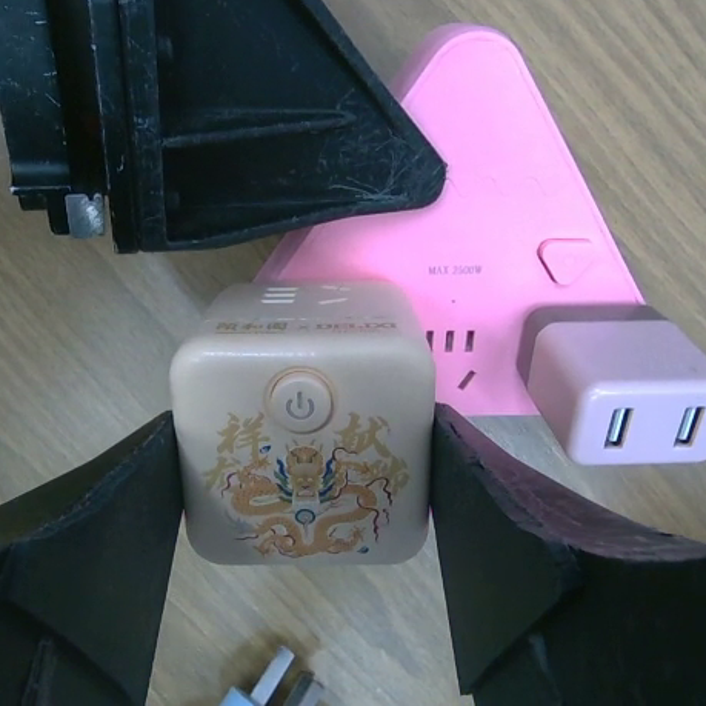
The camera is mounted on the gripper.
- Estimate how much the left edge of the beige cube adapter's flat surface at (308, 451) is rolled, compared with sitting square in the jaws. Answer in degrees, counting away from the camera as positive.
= 0
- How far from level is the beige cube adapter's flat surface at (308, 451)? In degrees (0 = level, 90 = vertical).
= 12°
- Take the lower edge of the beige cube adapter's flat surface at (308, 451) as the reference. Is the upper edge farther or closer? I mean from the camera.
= closer
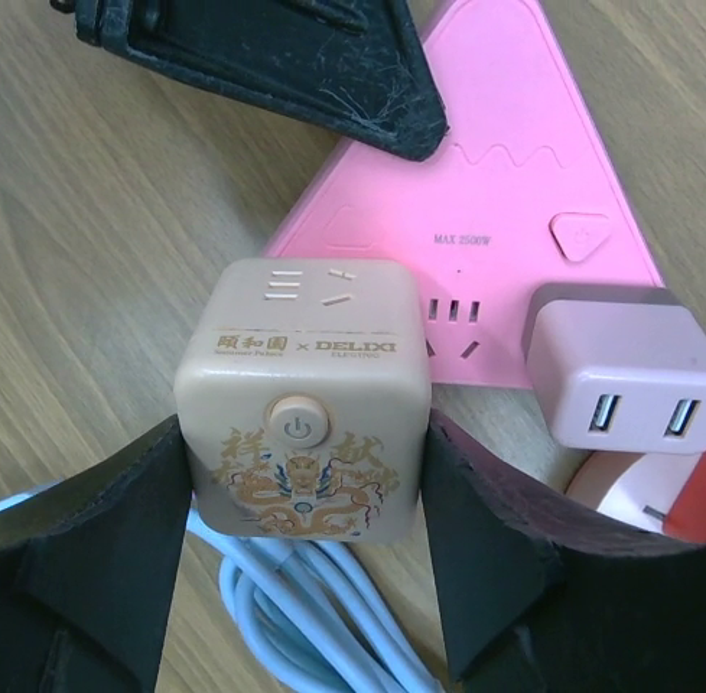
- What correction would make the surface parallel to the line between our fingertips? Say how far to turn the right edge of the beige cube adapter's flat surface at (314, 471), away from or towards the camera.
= turn it 4° away from the camera
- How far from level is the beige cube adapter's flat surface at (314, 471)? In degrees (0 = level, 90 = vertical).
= 29°
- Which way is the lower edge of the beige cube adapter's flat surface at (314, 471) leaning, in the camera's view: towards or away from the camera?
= away from the camera
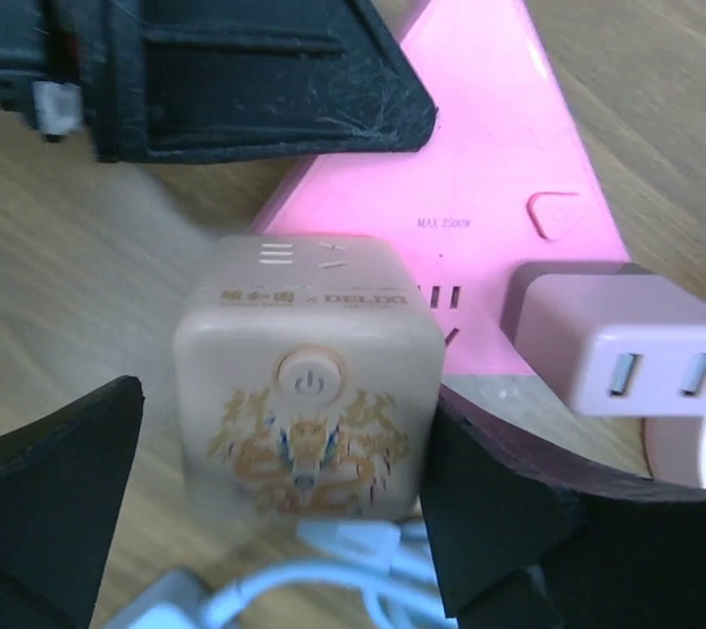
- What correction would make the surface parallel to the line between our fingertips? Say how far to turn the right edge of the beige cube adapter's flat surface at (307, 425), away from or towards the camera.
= turn it 1° towards the camera
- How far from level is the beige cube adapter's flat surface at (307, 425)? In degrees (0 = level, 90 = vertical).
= 16°
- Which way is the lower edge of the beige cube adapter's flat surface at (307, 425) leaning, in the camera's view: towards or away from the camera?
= away from the camera
